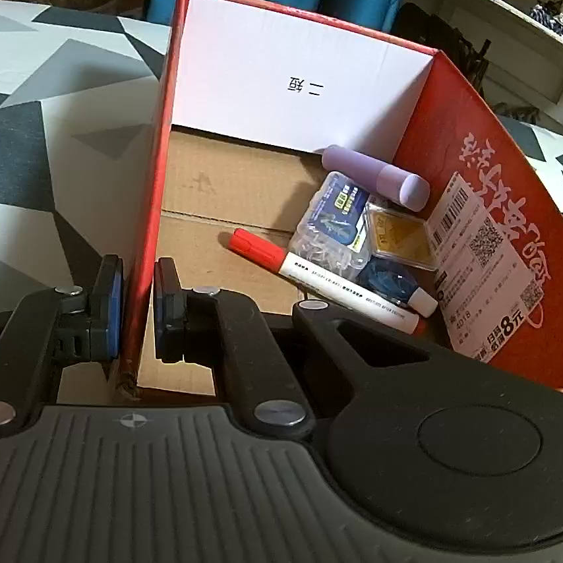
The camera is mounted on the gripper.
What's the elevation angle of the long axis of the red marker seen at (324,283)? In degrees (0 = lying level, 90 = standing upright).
1°
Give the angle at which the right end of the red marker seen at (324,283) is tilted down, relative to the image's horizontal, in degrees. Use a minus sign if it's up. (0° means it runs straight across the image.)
26
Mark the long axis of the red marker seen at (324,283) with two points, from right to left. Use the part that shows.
(418,328) and (231,237)
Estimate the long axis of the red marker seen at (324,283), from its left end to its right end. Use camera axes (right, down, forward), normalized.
(0.89, 0.45, 0.00)
